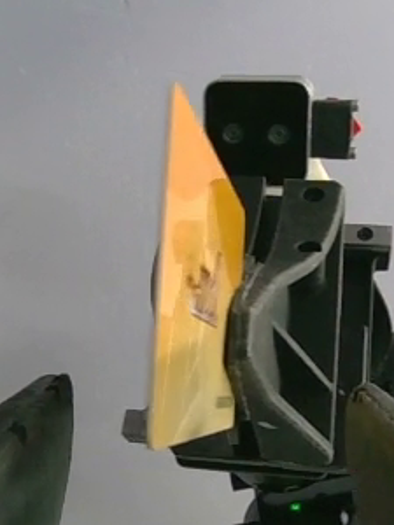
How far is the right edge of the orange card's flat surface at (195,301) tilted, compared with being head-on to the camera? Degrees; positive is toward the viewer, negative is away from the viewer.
-77

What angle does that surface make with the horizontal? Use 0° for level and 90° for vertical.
14°

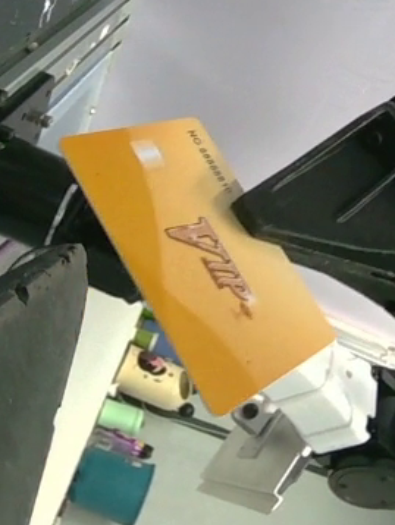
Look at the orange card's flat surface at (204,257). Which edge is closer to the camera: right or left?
the left edge

